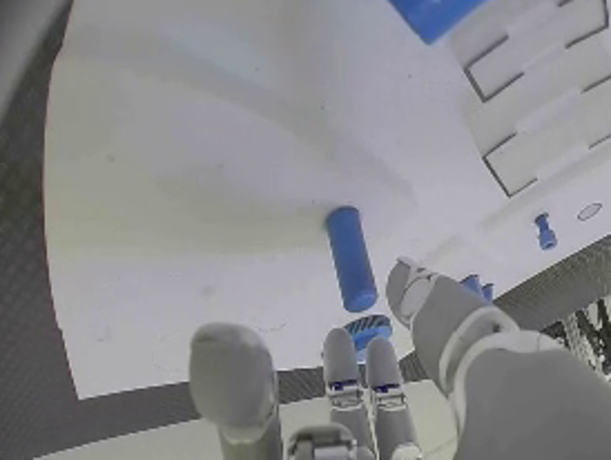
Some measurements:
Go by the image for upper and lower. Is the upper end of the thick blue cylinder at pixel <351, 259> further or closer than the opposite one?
further
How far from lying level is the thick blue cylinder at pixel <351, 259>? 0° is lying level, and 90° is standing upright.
86 deg
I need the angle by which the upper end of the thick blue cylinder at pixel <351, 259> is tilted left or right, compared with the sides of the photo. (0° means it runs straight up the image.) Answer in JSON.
{"direction": "left", "degrees": 14}
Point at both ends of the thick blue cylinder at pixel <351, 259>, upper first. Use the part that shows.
<339, 207> and <364, 310>
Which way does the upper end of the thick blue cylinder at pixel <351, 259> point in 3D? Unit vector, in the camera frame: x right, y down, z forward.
(-0.17, -0.74, 0.65)
